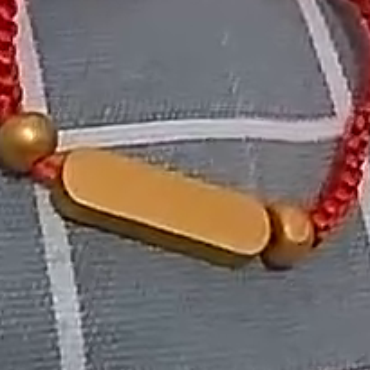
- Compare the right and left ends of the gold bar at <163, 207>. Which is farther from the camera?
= The right end
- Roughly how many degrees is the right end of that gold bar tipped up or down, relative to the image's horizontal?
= Down by 18 deg
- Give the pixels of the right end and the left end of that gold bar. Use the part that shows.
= <269, 241> and <56, 174>
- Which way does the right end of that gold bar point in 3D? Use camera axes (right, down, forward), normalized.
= x=0.92, y=0.28, z=0.27
